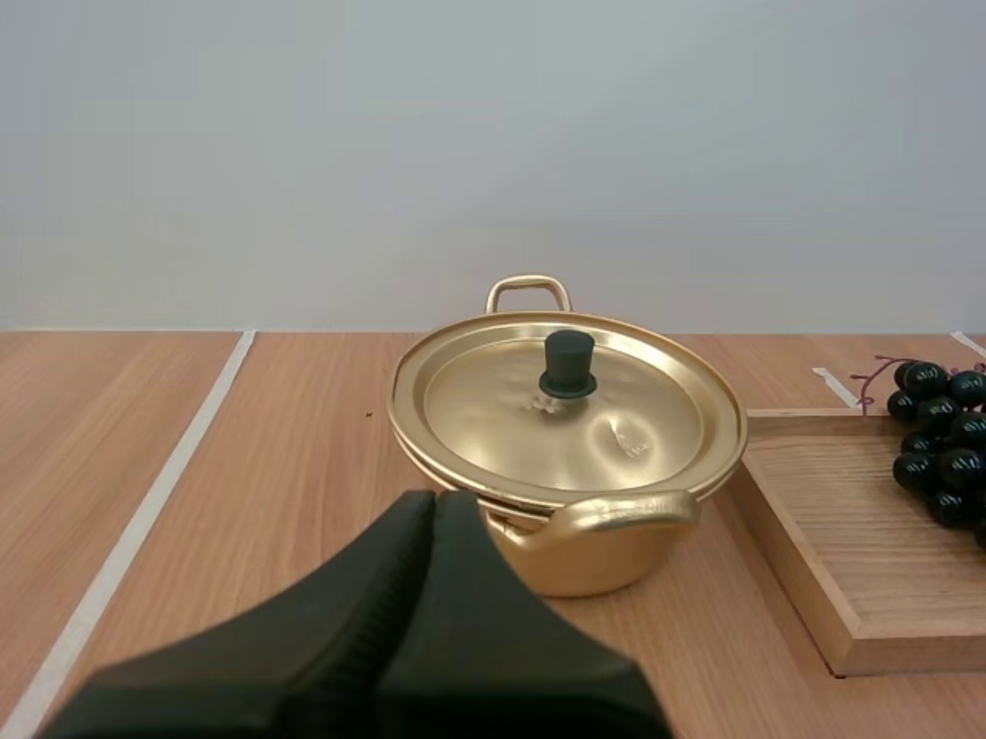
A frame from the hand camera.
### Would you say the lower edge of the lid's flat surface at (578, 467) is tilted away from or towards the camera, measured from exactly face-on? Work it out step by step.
Normal (right, down, forward): [0.04, -0.85, -0.52]
Result: Towards.

